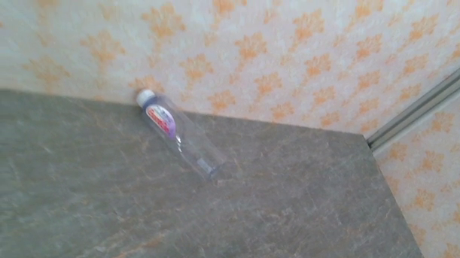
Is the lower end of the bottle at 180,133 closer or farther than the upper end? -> closer
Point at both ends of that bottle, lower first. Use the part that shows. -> 218,172 and 140,91
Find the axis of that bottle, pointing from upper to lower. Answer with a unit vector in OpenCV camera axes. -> (0.69, 0.70, -0.18)
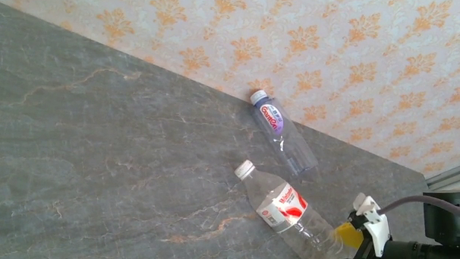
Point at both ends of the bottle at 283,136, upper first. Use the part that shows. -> 255,91 and 311,180
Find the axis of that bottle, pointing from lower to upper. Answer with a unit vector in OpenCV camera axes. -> (-0.51, -0.83, 0.20)
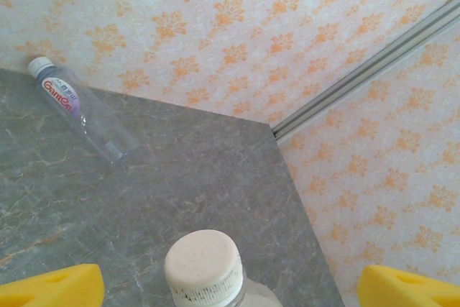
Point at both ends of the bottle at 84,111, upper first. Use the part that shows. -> 34,59 and 126,156
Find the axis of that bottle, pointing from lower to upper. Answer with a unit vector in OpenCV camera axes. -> (-0.64, -0.75, -0.16)
